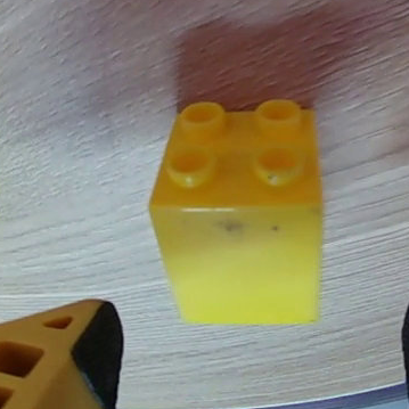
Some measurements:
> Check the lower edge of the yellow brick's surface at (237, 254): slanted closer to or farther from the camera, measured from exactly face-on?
farther
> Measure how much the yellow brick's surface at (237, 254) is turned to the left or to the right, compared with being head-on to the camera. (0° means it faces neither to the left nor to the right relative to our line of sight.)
8° left
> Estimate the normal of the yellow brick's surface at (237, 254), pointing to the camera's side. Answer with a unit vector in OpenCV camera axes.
(-0.15, 0.67, -0.73)
